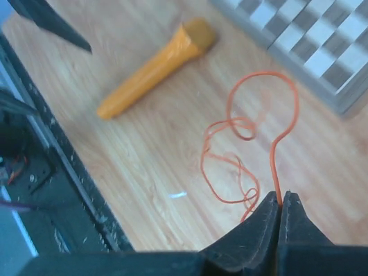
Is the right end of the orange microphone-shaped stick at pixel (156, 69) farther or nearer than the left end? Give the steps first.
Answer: Ends: right (208, 24); left (101, 117)
Axis, left to right (right, down, forward): [0.69, -0.55, -0.46]
Result: Nearer
